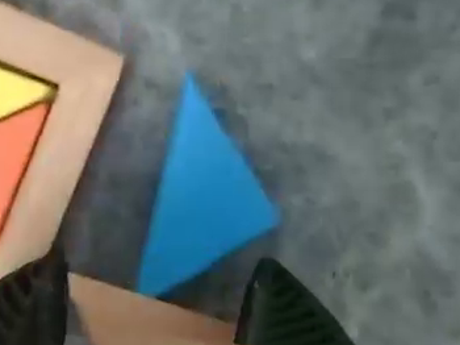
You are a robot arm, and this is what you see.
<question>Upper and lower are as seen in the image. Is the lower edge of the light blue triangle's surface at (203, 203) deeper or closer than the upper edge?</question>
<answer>Deeper.</answer>
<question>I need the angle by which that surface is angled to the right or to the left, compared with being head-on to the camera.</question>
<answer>To the right by 11°.</answer>
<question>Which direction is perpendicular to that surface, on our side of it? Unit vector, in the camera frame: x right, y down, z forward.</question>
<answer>[0.22, 0.18, -0.96]</answer>
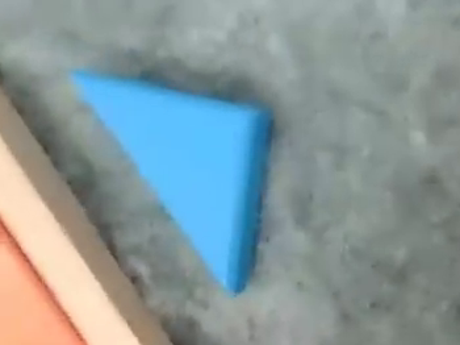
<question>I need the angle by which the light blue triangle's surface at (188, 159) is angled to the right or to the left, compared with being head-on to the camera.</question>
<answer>To the left by 30°.</answer>
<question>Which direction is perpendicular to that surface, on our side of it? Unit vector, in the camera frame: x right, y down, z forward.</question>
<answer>[-0.44, 0.08, -0.89]</answer>
